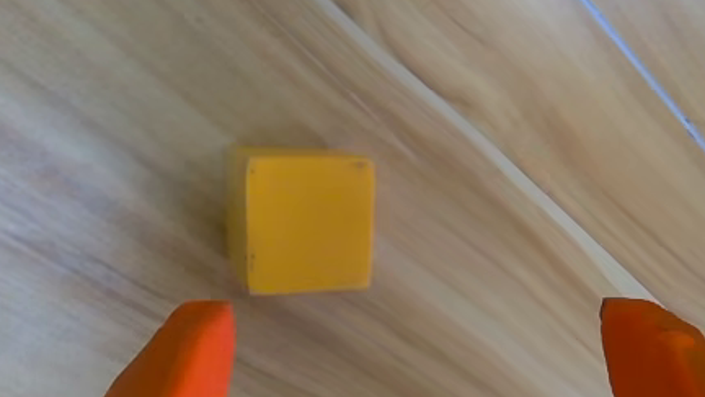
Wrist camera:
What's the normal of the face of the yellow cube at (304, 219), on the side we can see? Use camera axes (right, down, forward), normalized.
x=0.29, y=0.13, z=-0.95
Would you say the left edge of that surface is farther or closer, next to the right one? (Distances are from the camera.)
closer
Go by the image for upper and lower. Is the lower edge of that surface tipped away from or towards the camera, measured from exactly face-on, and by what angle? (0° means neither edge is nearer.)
9° away
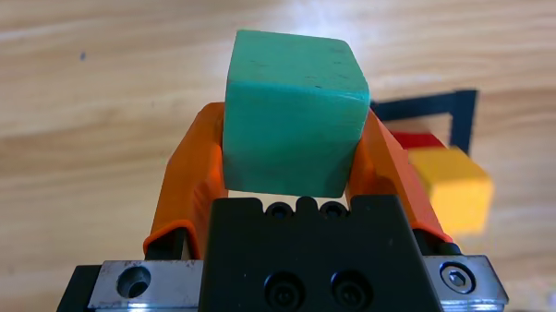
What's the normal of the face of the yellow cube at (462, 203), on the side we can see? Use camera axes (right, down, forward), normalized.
x=0.10, y=0.52, z=-0.85
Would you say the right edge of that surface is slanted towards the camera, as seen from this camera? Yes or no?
no
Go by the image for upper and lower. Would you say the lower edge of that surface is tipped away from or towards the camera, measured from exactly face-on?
away
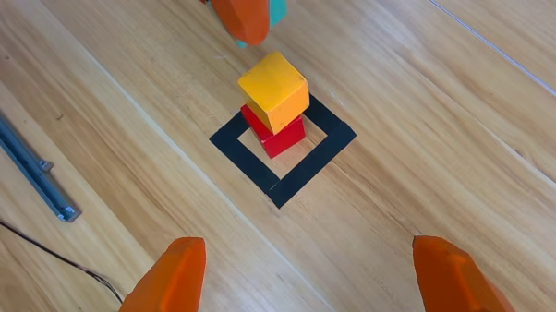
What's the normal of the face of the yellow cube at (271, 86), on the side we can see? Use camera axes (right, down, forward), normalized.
x=-0.14, y=-0.37, z=-0.92
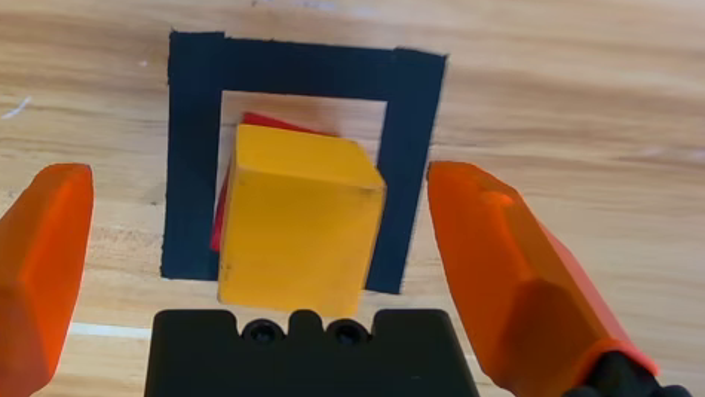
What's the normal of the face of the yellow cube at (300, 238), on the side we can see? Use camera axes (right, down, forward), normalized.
x=0.14, y=0.39, z=-0.91
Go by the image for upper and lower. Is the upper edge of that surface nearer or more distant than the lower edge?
nearer
